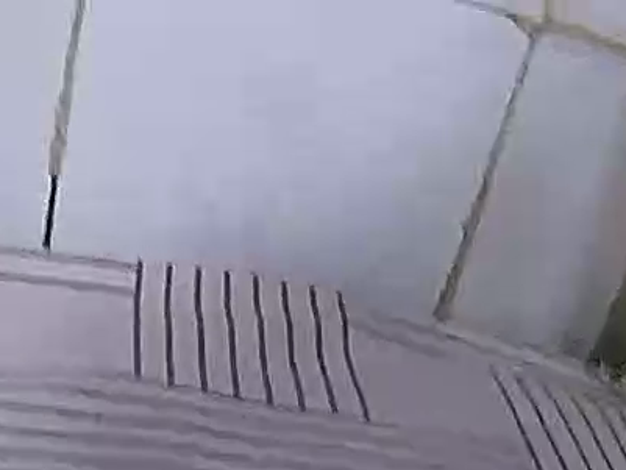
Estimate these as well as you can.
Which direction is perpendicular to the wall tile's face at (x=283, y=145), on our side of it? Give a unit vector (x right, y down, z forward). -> (0.15, 0.35, -0.93)
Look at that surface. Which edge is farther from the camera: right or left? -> right
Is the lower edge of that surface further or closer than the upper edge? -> further
